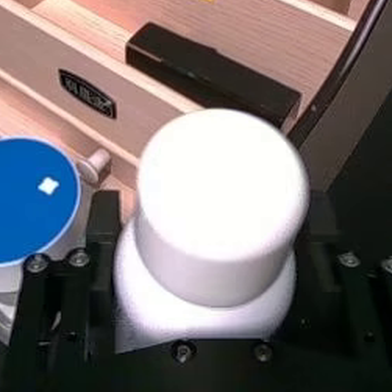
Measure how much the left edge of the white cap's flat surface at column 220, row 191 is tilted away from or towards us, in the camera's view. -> 2° towards.
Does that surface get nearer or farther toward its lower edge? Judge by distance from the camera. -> Nearer.
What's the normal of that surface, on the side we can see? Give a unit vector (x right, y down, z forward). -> x=0.00, y=-0.52, z=-0.86
